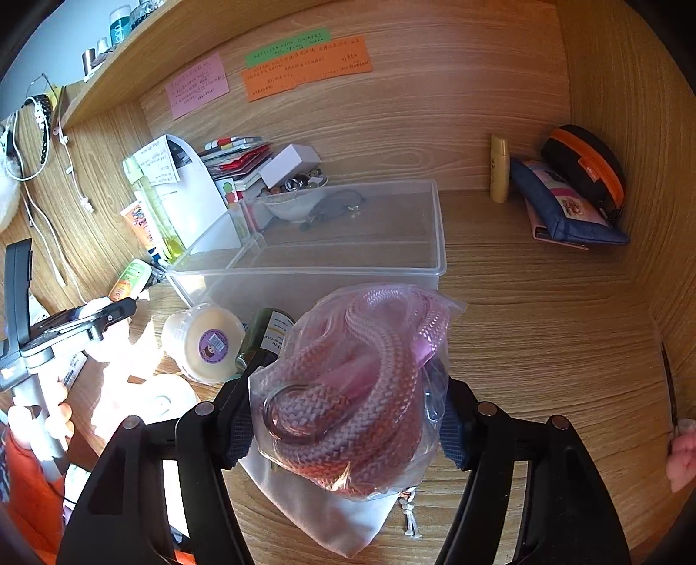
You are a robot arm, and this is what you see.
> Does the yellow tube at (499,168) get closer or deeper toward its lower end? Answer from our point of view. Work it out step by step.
Ends: lower (498,203); upper (498,134)
Axis, upper to lower (right, down, forward): (0.21, 0.76, 0.62)
Result: Deeper
